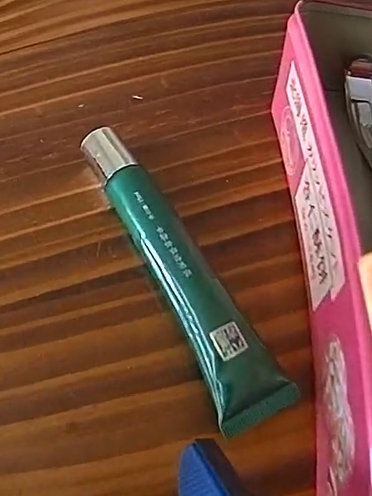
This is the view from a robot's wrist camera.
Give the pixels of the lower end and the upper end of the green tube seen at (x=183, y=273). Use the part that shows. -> (x=263, y=422) and (x=91, y=131)
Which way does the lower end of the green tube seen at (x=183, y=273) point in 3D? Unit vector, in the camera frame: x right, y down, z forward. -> [0.49, 0.79, -0.37]
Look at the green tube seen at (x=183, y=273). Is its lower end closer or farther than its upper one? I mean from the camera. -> closer
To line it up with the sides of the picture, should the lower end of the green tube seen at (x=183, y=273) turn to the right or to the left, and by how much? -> turn it 31° left
